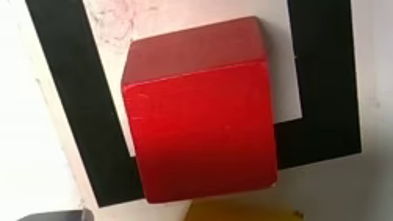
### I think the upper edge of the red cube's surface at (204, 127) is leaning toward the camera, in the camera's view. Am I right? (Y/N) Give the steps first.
Normal (right, down, forward): x=0.01, y=0.39, z=-0.92
Result: Y

